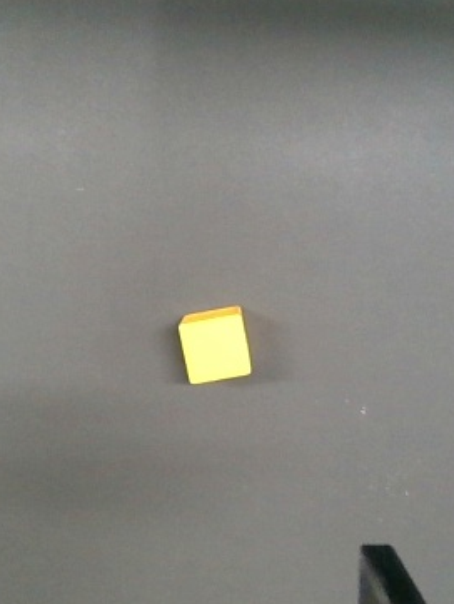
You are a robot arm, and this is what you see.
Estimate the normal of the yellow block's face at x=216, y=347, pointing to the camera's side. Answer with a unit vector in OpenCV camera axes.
x=0.02, y=0.12, z=-0.99
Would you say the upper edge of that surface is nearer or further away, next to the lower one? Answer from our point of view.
nearer
